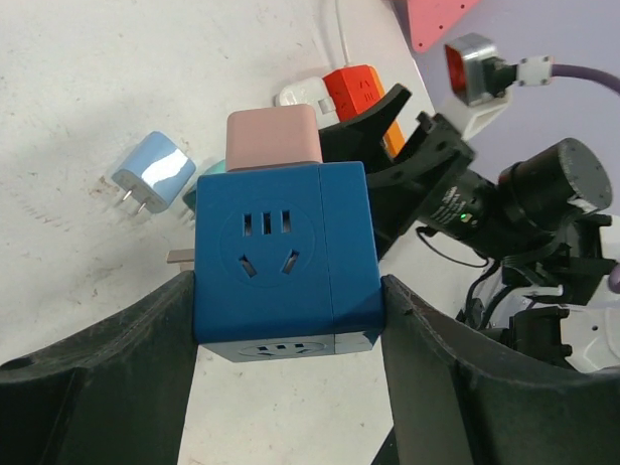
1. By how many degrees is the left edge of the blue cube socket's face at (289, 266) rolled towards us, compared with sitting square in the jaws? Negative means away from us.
-3
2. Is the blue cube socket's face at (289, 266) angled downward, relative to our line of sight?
No
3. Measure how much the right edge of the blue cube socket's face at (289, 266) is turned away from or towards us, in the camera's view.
6° towards us
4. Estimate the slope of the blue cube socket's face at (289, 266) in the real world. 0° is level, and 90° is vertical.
49°
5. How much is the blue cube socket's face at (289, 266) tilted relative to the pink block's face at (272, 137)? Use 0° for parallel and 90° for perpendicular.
5°
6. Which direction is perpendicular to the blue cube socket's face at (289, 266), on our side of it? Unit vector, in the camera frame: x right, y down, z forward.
[-0.05, -0.39, -0.92]
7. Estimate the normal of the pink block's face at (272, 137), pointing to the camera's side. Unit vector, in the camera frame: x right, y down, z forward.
[-0.08, -0.46, -0.89]
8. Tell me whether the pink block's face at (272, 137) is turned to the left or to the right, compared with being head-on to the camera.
To the left
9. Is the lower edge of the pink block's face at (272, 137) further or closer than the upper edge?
Closer
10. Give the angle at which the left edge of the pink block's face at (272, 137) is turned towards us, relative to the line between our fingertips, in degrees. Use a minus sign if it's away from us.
-5
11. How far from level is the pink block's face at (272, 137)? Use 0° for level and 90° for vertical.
51°
